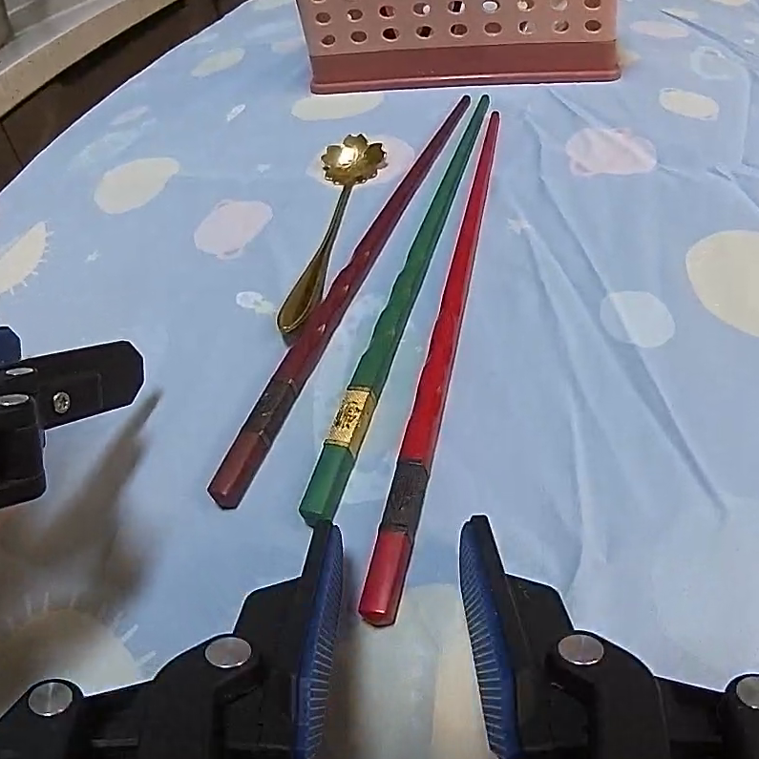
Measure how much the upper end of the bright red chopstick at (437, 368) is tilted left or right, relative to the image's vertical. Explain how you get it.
Ends: upper (496, 111); lower (374, 625)
Result: right by 13°
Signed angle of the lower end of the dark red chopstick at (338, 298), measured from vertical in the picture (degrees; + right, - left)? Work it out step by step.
Ends: lower (218, 506); upper (468, 97)
Result: -31
